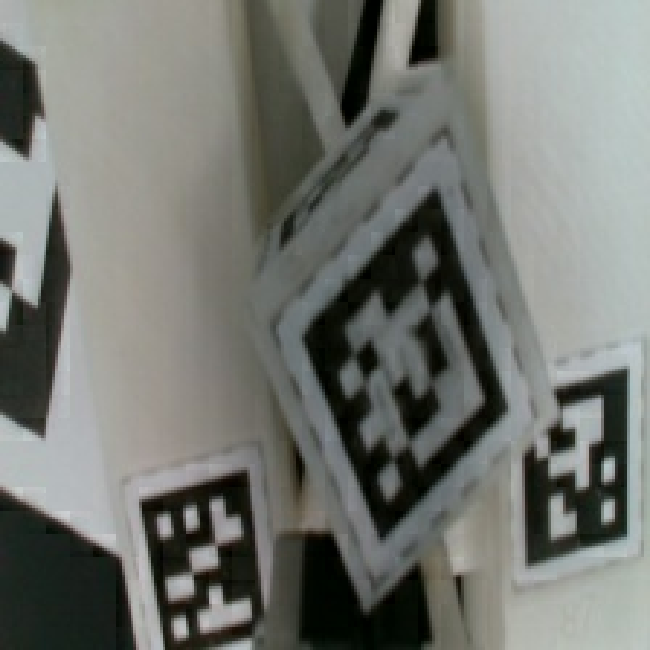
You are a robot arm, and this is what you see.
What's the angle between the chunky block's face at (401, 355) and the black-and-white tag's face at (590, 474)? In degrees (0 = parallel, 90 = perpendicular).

1°

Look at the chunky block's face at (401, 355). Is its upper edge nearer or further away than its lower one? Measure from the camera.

nearer

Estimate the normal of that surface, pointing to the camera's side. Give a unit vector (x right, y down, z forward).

x=0.03, y=0.24, z=-0.97

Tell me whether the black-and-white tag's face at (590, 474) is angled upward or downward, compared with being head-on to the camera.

downward

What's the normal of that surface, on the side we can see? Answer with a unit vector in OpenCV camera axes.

x=0.00, y=0.24, z=-0.97

